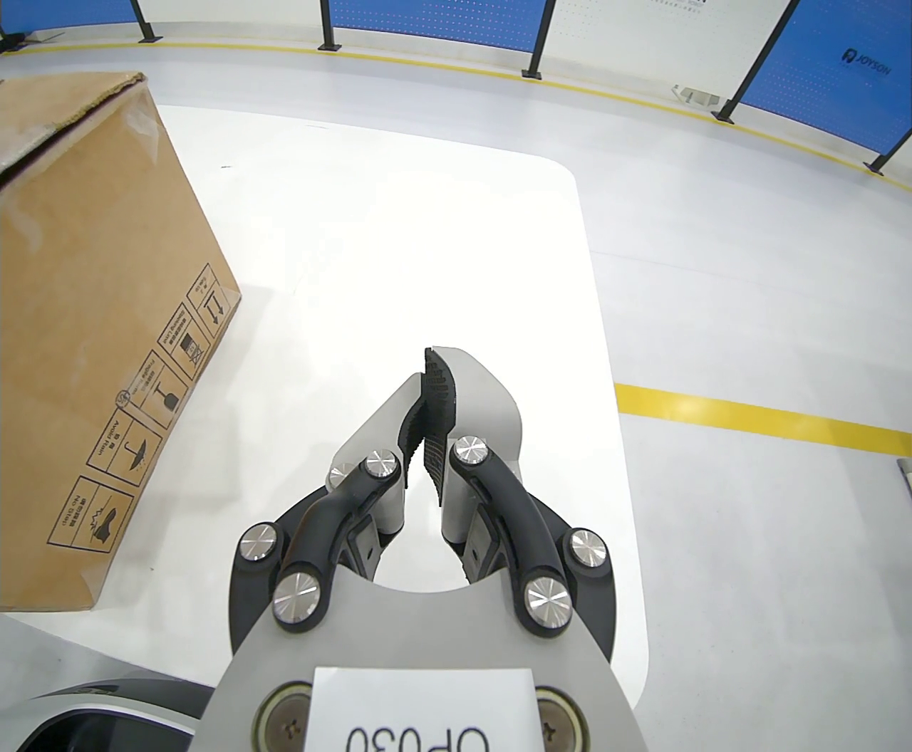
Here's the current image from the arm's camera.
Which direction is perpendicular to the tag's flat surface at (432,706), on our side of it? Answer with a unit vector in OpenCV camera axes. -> (0.04, -0.82, -0.58)
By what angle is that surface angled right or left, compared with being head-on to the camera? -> 0°
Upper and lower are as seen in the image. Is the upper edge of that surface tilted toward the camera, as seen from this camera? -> no
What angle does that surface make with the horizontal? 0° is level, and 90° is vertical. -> 25°
